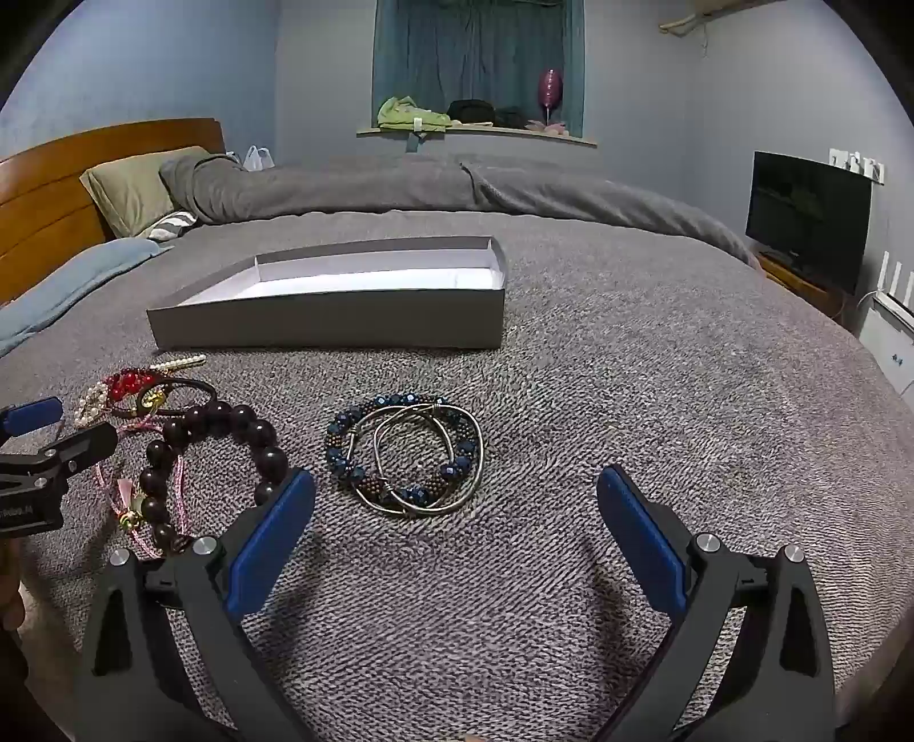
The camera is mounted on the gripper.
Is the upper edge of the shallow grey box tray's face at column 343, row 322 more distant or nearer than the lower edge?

Nearer.

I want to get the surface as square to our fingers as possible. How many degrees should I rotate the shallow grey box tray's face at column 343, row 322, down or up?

Turn it 18° up.

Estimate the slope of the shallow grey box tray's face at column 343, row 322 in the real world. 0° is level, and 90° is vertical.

87°.

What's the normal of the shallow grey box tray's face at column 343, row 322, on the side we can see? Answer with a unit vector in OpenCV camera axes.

x=-0.06, y=0.53, z=-0.85

